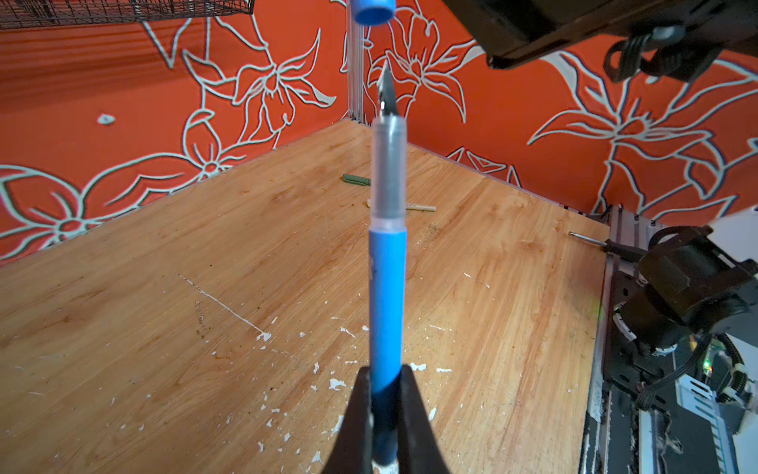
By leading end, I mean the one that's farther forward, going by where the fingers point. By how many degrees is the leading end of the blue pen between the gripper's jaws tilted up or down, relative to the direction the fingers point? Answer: up by 72 degrees
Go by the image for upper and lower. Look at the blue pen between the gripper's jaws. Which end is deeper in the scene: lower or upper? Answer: the lower end
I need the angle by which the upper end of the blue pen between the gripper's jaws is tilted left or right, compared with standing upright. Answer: left by 7 degrees
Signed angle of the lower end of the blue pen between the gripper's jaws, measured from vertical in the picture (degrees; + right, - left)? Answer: -1
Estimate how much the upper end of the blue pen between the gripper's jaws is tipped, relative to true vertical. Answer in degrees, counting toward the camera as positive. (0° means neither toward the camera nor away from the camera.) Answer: -33
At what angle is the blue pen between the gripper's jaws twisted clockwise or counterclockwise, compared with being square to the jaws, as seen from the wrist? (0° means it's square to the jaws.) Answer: clockwise by 1 degree
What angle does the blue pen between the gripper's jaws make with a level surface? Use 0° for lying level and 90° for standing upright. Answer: 56 degrees
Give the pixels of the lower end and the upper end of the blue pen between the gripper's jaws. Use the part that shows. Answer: <385, 465> and <389, 62>
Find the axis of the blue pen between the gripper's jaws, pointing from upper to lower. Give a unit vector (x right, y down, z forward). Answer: x=-0.01, y=0.98, z=0.19
